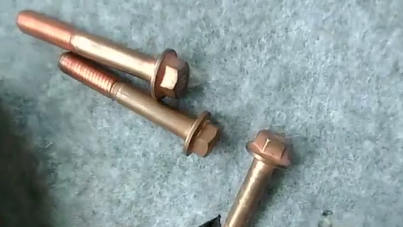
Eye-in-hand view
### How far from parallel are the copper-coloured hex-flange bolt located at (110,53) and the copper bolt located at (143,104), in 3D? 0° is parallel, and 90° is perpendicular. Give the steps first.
Ends: right (187,84); left (17,17)
Axis, left to right (right, down, forward): (0.89, 0.35, -0.28)
Other ends: right (214,144); left (59,57)
Other axis, left to right: (0.85, 0.45, -0.27)
Result: 6°.

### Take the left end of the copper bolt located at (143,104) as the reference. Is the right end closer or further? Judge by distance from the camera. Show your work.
Ends: right (214,144); left (59,57)
Axis, left to right (right, down, forward): (0.85, 0.45, -0.27)
Result: Closer.

